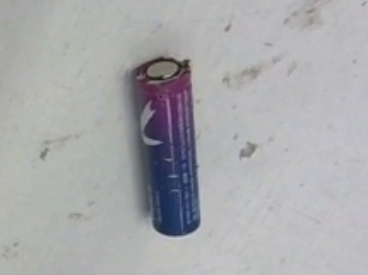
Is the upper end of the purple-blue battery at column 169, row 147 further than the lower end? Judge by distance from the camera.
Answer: No.
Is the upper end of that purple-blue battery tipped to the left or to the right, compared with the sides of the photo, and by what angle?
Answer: 4° left.
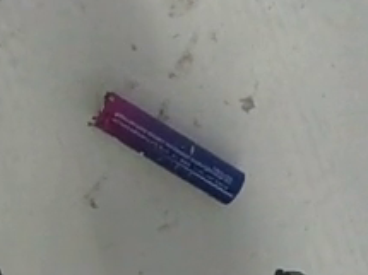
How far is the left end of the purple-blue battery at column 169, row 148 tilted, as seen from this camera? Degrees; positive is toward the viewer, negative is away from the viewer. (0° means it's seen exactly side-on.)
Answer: 12
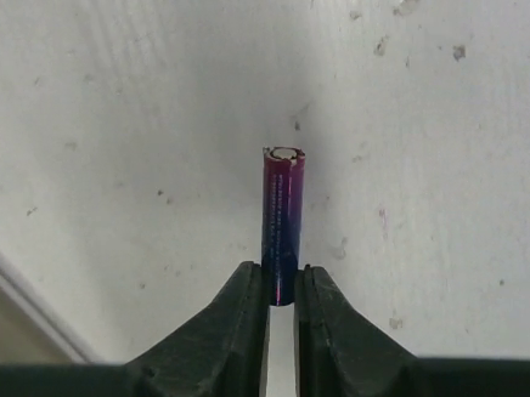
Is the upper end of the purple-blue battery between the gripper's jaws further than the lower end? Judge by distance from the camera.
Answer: No.
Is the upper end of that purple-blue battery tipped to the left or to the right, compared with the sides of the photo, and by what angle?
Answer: 1° right.
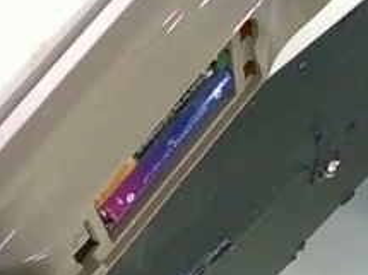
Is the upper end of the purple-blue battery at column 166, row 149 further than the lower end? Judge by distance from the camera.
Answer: Yes.
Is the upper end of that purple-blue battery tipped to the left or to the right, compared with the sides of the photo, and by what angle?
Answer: 40° right.
